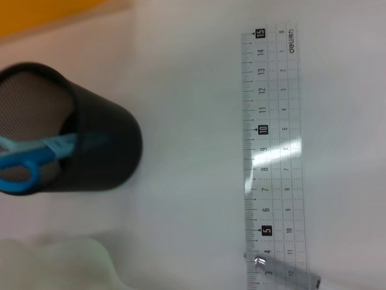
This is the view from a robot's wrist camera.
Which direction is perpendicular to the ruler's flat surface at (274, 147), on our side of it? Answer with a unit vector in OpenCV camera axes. [-0.24, -0.11, -0.96]
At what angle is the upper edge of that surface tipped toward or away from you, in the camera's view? away from me by 6°
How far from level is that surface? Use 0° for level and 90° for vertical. 0°
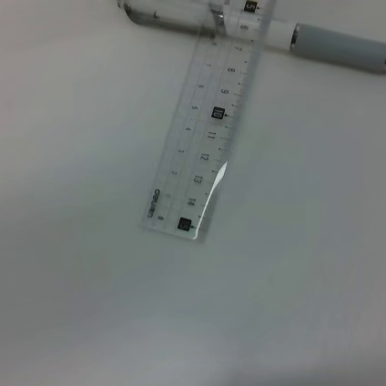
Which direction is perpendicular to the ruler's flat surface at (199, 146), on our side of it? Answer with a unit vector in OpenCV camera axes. [-0.13, -0.34, -0.93]
